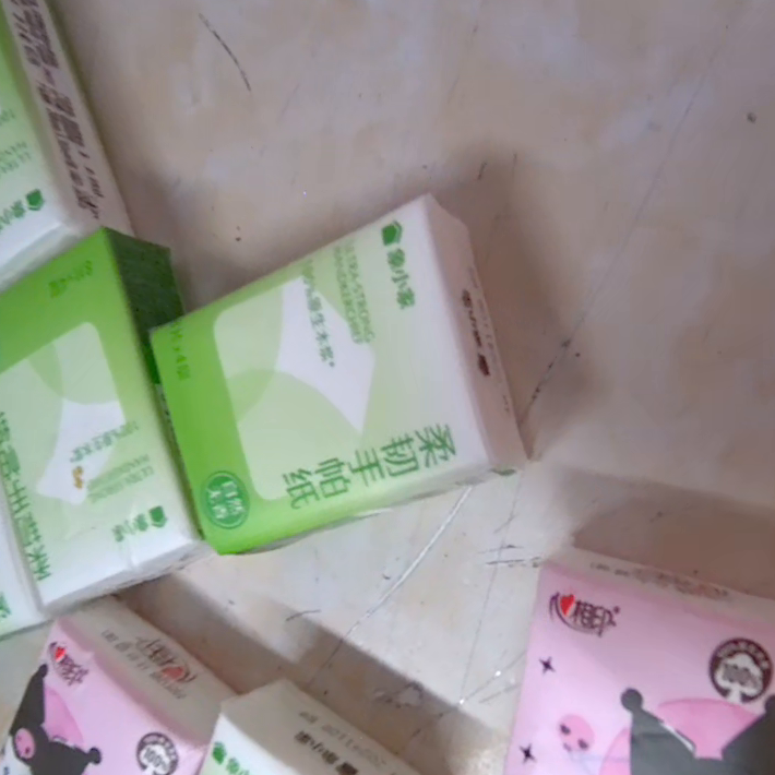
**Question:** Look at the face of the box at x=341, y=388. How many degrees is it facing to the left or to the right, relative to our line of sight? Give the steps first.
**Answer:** Normal (right, down, forward): (-0.45, -0.06, -0.89)
Result: 30 deg left.

